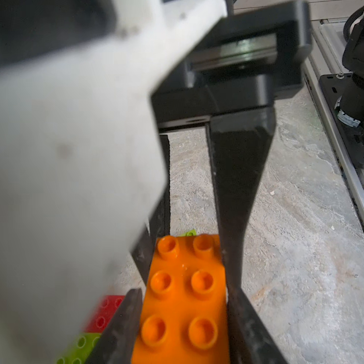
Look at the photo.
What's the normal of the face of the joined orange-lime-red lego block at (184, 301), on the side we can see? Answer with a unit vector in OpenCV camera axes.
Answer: x=-0.01, y=-0.70, z=-0.72
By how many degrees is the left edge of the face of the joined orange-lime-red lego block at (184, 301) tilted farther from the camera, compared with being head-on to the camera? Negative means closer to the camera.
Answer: 1
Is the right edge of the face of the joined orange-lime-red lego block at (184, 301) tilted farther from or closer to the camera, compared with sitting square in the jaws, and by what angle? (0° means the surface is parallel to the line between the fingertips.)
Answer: 0 deg
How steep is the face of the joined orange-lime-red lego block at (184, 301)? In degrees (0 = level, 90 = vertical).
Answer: 13 deg
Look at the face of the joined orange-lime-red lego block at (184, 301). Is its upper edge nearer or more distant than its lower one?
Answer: more distant
